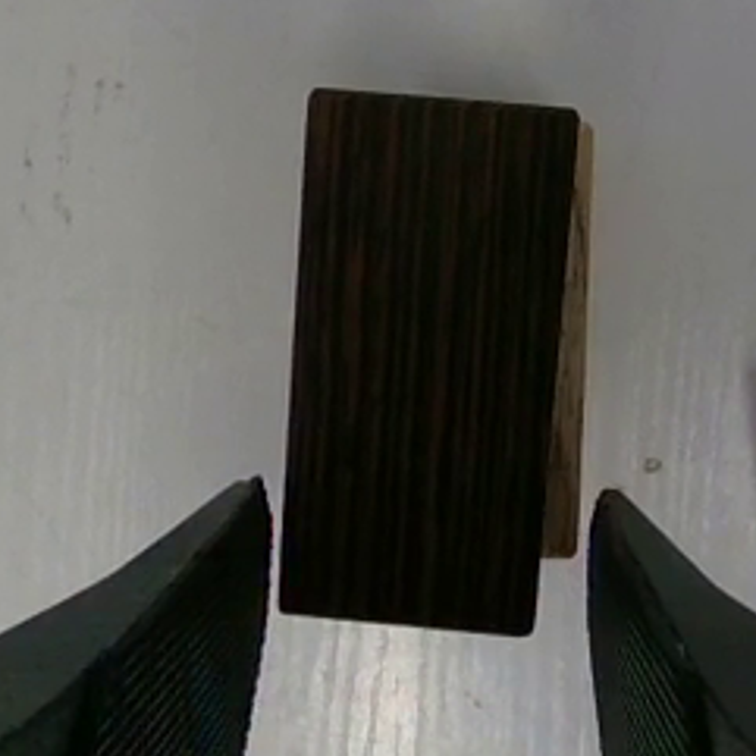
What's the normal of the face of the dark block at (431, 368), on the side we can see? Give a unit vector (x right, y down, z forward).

(-0.14, 0.11, -0.98)

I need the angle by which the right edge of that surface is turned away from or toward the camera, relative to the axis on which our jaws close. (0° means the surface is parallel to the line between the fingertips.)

3° toward the camera

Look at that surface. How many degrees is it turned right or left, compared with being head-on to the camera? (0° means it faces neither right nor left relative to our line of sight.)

6° left

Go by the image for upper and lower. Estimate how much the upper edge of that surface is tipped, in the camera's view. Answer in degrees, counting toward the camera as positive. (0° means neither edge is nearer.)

6

